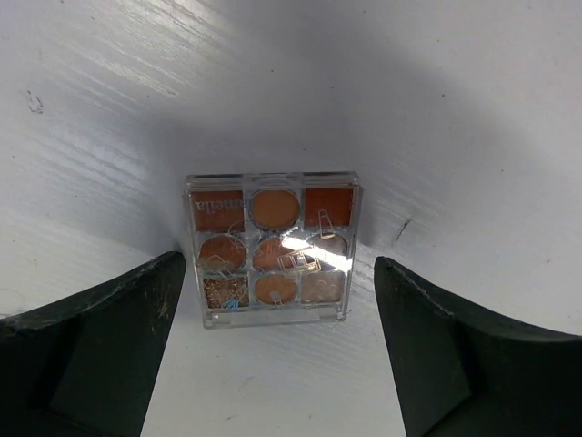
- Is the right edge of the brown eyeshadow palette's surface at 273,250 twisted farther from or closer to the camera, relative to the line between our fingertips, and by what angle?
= farther from the camera by 8 deg
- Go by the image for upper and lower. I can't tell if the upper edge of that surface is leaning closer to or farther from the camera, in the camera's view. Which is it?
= closer to the camera
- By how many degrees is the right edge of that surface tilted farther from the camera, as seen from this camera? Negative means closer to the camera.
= 7
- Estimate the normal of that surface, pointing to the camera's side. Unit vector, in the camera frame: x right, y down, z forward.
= x=0.13, y=0.54, z=-0.83
